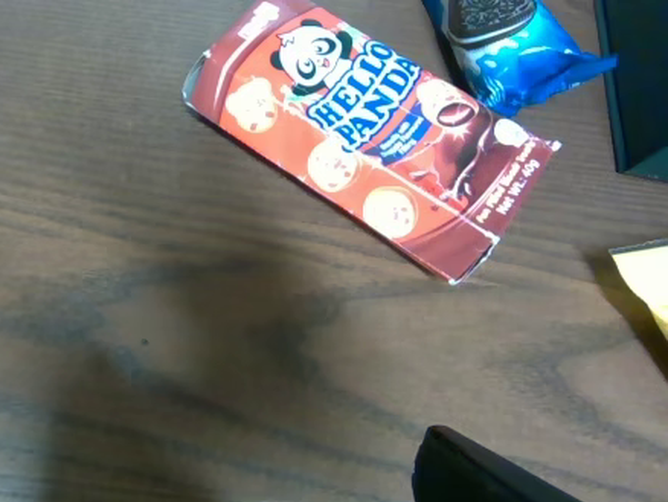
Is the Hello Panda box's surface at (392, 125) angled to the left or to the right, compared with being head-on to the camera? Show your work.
Normal (right, down, forward): [0.25, -0.30, -0.92]
Result: Right
